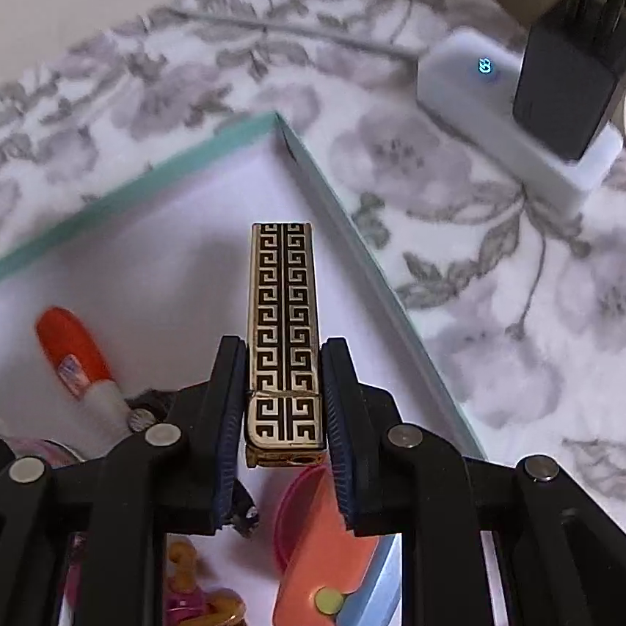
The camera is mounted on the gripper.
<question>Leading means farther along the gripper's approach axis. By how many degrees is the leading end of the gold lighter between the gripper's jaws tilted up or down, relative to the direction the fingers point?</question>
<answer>Up by 26°</answer>
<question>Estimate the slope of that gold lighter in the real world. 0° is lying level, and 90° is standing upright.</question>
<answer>21°</answer>
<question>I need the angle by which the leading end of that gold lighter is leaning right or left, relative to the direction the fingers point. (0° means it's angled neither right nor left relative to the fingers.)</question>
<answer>Left by 1°</answer>
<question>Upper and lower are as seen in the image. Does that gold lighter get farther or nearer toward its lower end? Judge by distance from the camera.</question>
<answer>Nearer</answer>
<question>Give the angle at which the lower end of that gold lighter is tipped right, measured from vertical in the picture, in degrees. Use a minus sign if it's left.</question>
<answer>1</answer>
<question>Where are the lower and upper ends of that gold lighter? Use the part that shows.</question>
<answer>(287, 466) and (281, 222)</answer>
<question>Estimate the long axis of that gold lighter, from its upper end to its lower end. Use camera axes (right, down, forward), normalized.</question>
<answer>[0.06, 0.78, -0.62]</answer>
